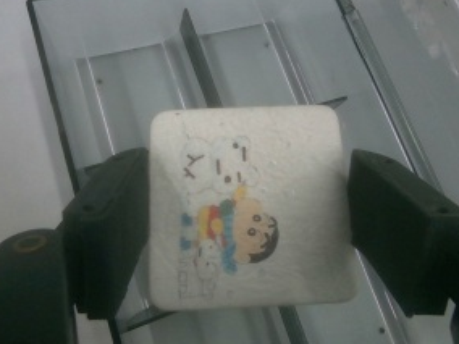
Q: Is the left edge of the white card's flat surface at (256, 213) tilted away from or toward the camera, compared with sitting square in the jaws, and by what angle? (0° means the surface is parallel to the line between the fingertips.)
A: 0°.
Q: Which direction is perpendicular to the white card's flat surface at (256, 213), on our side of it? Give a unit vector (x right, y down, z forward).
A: (0.05, -0.10, -0.99)
